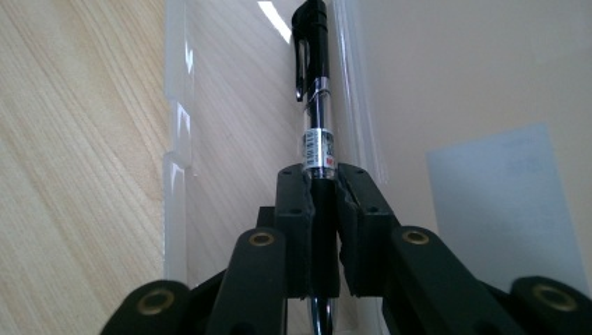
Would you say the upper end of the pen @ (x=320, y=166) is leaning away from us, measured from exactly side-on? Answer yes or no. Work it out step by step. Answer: Ends: upper (x=307, y=0); lower (x=333, y=334)
Axis, lower to upper (right, down, forward): (-0.05, -0.97, 0.25)
Result: Yes
